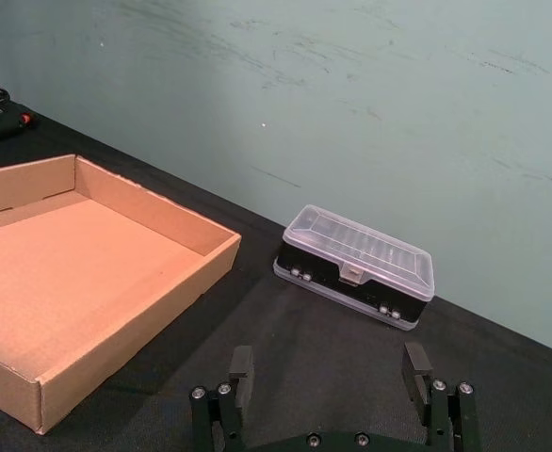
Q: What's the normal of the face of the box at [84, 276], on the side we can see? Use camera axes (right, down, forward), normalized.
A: (0.29, -0.85, -0.45)
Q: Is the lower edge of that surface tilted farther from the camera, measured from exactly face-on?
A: No.
